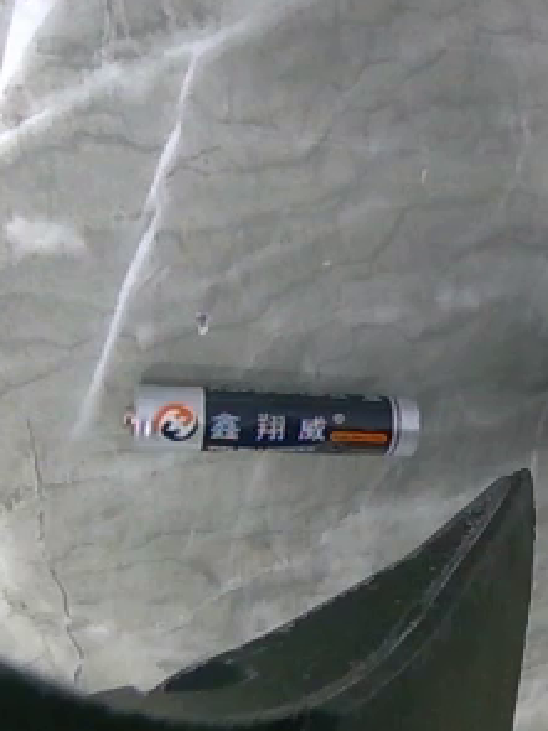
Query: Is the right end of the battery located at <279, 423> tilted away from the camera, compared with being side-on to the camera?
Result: Yes
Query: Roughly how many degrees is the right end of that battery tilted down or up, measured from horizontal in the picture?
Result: 2 degrees down
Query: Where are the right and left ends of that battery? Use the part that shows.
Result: <418, 429> and <127, 417>
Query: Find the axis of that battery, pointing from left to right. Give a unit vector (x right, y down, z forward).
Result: x=0.98, y=0.07, z=0.18
